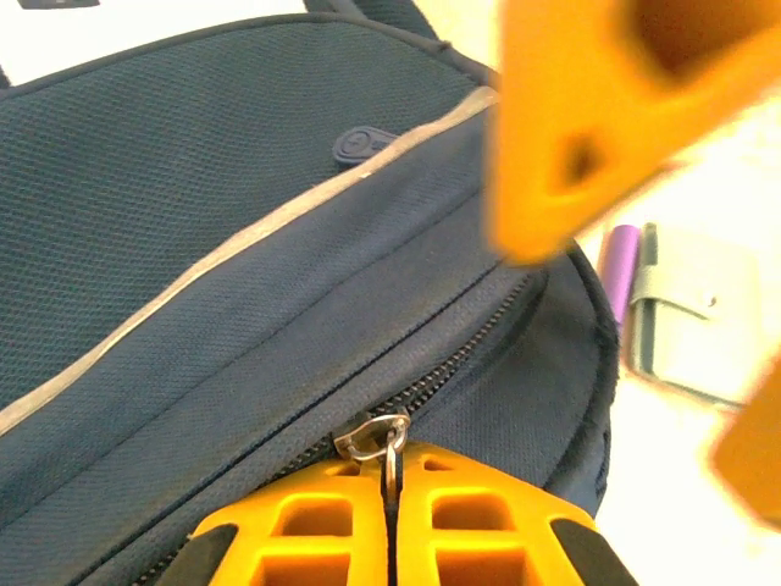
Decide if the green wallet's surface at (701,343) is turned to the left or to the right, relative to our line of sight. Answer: right
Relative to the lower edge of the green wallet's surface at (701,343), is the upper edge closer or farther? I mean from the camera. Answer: farther
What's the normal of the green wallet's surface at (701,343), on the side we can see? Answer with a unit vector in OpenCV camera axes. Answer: [0.33, -0.33, -0.88]
